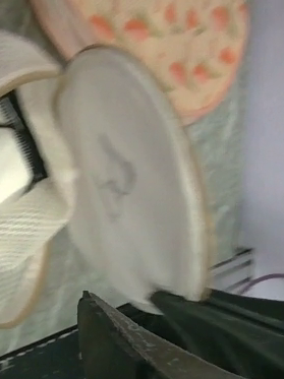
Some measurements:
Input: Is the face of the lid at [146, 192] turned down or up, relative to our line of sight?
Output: down
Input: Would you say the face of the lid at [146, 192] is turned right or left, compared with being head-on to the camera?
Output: left
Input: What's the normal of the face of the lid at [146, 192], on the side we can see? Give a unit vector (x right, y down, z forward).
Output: [-0.78, 0.30, -0.54]
